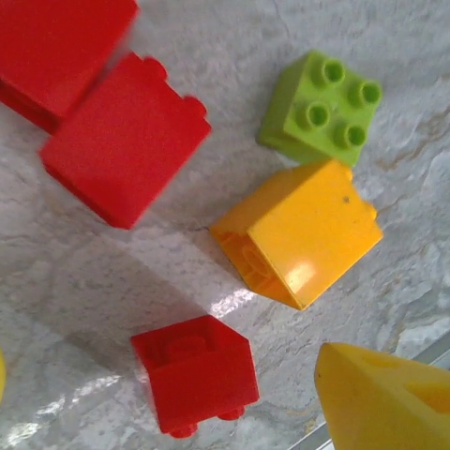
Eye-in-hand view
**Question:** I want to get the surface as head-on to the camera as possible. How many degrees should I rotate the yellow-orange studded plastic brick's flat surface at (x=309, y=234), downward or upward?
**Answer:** Turn it 2 degrees up

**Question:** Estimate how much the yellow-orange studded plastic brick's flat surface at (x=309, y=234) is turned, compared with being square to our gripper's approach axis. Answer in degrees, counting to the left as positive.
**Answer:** -15

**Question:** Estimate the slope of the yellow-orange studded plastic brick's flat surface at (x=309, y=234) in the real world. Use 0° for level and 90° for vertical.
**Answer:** 0 degrees

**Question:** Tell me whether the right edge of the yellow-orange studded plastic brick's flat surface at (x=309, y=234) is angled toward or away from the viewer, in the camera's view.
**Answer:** Away

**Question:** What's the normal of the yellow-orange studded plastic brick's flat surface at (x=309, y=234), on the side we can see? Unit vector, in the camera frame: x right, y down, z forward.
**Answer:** (0.40, 0.01, -0.92)

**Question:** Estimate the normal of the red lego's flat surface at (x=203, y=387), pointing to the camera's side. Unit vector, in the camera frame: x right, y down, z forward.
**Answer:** (0.36, -0.13, -0.92)

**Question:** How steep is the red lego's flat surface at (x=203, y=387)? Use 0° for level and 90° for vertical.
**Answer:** 8 degrees

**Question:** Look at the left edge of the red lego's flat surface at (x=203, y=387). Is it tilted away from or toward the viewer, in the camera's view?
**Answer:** Toward

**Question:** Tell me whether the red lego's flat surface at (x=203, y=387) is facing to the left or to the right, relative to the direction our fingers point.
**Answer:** Right

